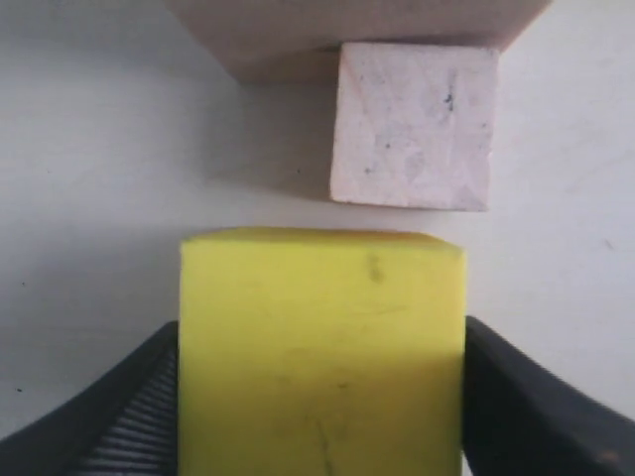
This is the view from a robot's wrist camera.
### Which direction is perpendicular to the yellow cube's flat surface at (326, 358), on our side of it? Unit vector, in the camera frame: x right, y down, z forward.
(-0.01, 0.07, -1.00)

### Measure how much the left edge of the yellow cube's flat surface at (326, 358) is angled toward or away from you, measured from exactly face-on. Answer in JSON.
{"direction": "toward", "degrees": 1}

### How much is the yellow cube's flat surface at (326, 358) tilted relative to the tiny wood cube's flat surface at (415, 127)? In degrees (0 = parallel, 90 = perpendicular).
4°.

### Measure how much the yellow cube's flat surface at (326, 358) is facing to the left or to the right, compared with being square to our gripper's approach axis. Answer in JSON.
{"direction": "left", "degrees": 2}

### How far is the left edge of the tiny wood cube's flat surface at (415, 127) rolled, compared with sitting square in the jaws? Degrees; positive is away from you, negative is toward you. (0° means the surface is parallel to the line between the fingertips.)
5

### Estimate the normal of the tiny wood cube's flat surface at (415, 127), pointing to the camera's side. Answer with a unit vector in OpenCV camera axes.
(-0.07, 0.08, -0.99)

